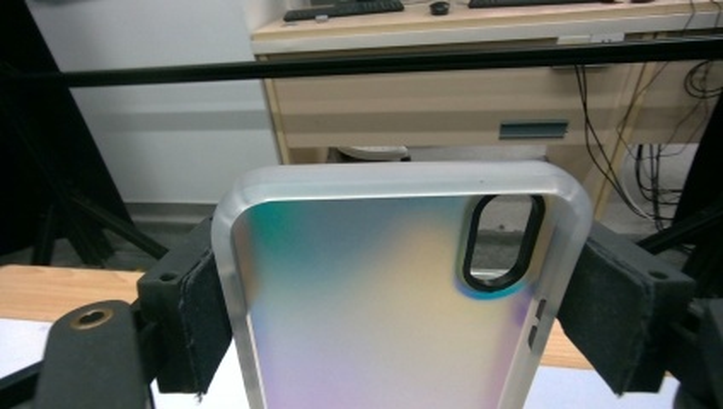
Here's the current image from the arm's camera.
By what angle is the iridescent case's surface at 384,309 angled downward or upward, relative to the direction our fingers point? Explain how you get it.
Normal (right, down, forward): x=0.07, y=0.46, z=-0.88
Fingers: x=-0.01, y=-0.30, z=0.95
Result: 10° down
